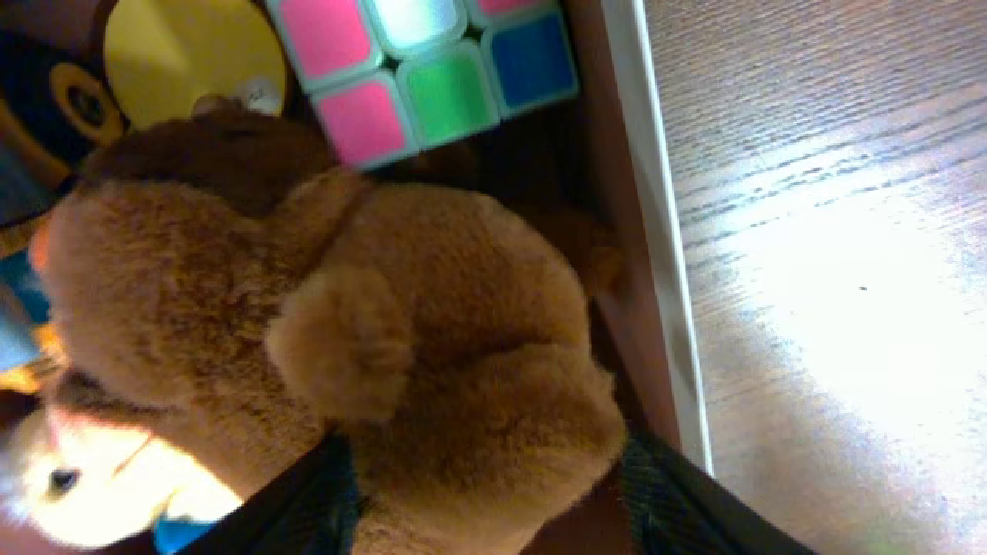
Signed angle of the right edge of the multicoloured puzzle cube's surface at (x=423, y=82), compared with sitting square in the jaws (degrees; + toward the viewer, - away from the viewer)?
-2
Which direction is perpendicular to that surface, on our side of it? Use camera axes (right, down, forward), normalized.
x=0.03, y=0.38, z=-0.93
